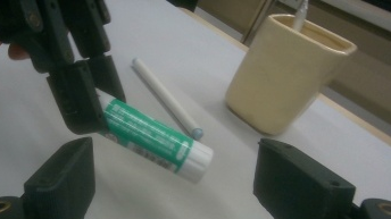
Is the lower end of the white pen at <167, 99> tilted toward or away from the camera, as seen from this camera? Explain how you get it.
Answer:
Ends: lower <201, 137>; upper <133, 59>
Axis, upper to lower (right, down, forward): (0.58, 0.63, -0.51)
Result: toward
